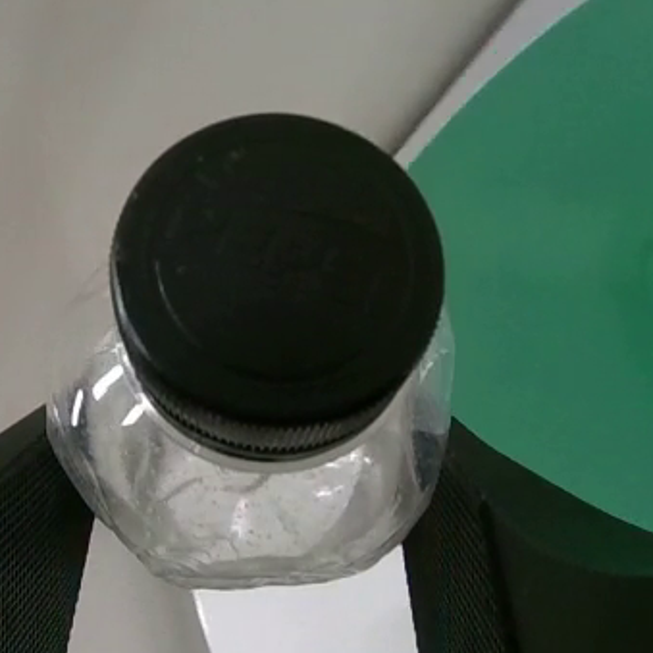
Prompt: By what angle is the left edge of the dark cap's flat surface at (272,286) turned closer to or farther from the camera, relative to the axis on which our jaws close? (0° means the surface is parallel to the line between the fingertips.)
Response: 2° closer to the camera

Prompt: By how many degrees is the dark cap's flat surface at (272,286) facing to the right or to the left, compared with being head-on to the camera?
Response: 2° to the right

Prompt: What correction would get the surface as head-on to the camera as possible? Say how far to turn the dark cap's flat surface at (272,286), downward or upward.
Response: Turn it 20° downward

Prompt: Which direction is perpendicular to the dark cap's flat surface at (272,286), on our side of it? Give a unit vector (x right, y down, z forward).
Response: x=0.10, y=-0.28, z=-0.95

